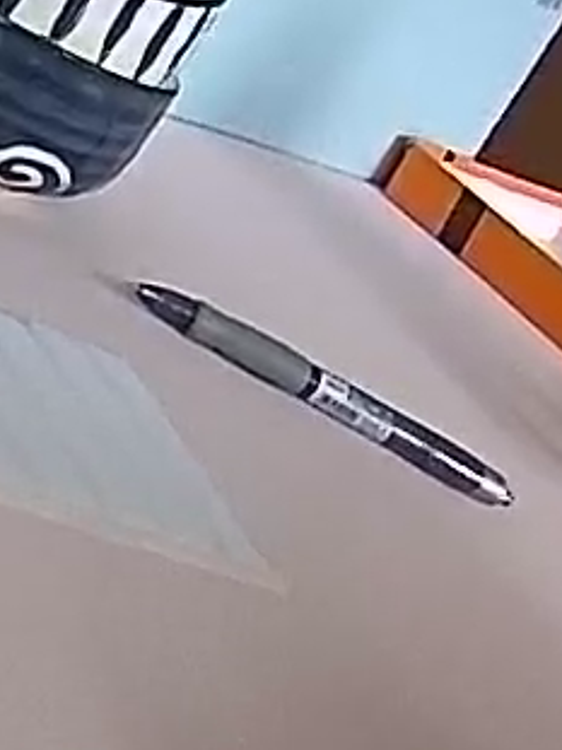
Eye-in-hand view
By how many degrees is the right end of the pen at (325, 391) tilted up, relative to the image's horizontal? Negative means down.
-30
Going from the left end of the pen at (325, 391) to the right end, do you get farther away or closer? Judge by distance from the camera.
farther away
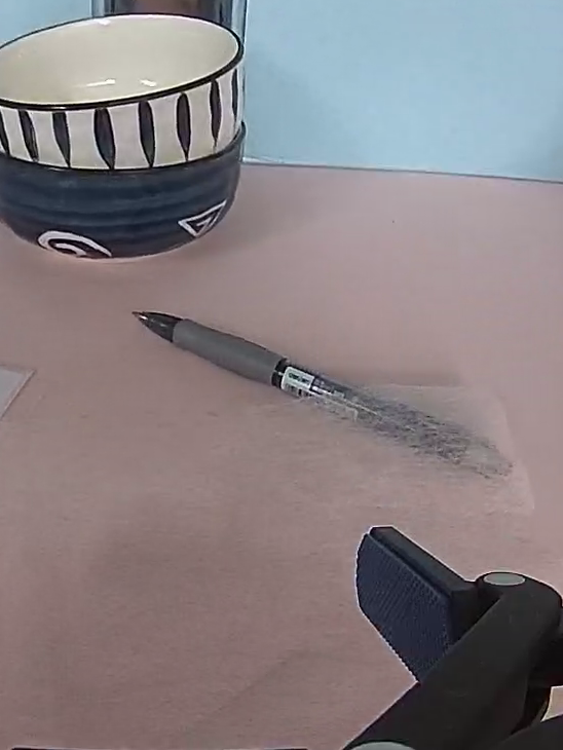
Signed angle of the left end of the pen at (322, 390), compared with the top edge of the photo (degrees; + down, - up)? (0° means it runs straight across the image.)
-22
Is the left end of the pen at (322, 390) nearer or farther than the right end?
farther
